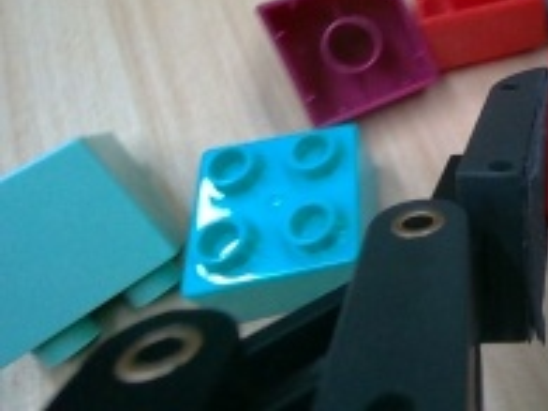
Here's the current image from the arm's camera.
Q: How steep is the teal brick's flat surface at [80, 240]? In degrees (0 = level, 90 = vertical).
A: 41°
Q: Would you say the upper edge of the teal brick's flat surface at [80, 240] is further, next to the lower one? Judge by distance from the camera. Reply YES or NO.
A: NO
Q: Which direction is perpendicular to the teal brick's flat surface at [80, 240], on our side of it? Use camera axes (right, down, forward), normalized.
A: (0.02, 0.12, -0.99)
